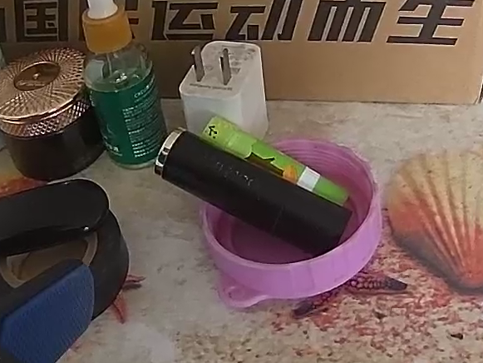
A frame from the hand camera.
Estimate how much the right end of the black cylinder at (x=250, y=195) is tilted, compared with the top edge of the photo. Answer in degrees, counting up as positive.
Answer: -27
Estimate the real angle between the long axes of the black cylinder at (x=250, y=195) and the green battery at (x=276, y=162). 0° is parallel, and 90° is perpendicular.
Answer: 1°
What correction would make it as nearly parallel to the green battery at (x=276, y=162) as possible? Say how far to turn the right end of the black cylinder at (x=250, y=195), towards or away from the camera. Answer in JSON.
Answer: {"turn": "away", "degrees": 1}
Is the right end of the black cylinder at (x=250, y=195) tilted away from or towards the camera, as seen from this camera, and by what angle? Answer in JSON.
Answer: {"direction": "towards", "degrees": 7}
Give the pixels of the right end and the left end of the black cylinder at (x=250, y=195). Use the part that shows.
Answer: (x=339, y=241) and (x=161, y=148)
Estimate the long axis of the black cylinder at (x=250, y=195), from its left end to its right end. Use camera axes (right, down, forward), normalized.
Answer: [0.88, 0.46, -0.14]
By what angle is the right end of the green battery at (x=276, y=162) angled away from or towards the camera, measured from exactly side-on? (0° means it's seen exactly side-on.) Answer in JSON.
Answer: {"direction": "towards", "degrees": 5}
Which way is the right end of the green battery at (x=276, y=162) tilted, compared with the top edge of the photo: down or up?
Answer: Down
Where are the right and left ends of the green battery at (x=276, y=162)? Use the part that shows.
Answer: (x=347, y=199) and (x=205, y=124)
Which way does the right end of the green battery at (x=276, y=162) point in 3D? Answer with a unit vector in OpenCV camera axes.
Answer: [0.88, 0.47, -0.12]
